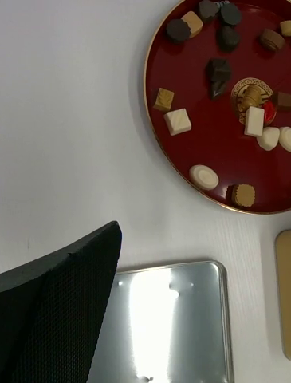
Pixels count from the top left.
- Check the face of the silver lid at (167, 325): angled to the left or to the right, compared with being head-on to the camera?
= Right
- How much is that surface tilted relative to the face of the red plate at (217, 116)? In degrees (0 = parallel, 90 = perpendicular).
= 1°
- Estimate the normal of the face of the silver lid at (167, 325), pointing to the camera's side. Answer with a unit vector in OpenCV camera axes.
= x=0.13, y=-0.04, z=-0.99
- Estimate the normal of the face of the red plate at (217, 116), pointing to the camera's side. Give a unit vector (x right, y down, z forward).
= x=0.12, y=-0.06, z=-0.99
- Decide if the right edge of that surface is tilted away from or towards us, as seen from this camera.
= Away
